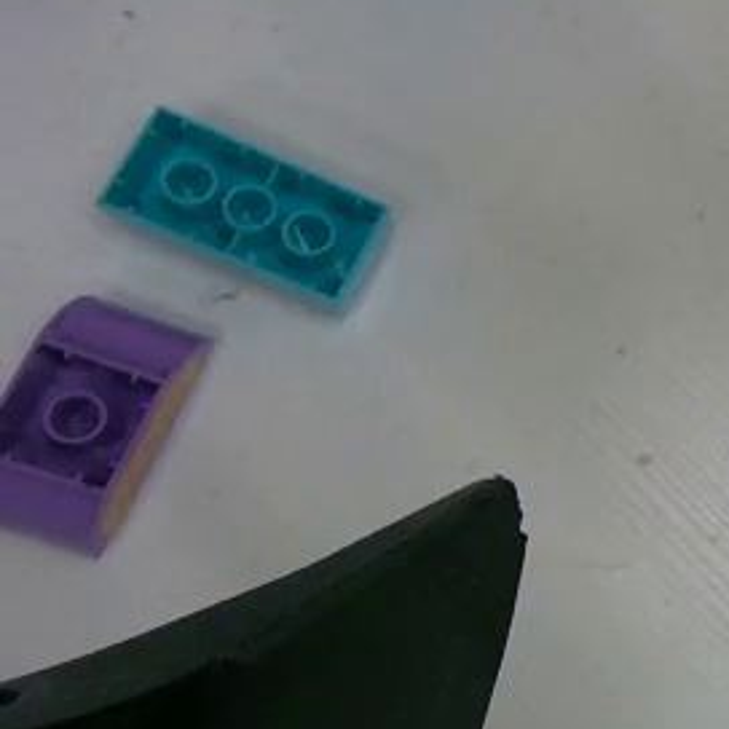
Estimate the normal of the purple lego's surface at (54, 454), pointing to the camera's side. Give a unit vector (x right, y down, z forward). [-0.12, -0.22, -0.97]
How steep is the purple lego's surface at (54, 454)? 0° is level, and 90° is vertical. 3 degrees
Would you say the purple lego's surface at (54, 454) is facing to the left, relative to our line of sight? yes
